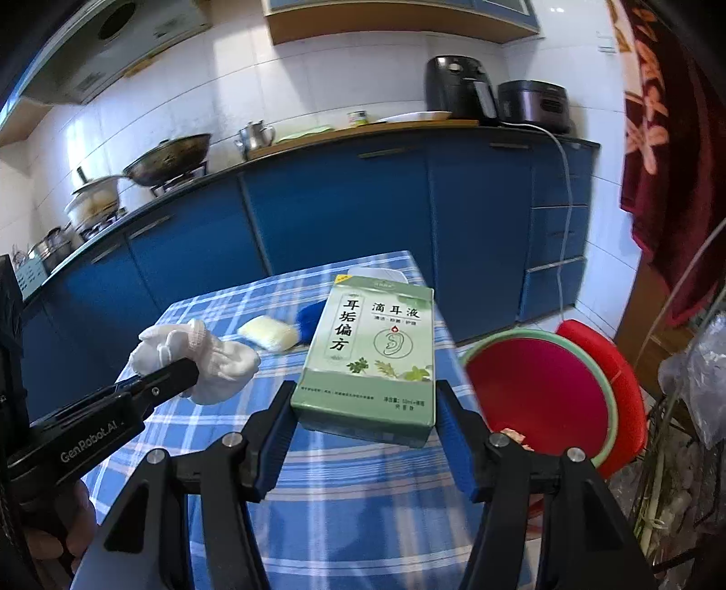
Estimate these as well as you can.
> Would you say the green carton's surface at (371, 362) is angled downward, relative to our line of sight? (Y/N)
N
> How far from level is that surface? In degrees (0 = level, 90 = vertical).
13°.
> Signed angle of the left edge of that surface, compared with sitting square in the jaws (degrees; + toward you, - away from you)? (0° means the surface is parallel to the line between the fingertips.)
-1
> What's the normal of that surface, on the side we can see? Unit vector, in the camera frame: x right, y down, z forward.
(-0.01, -0.75, -0.67)
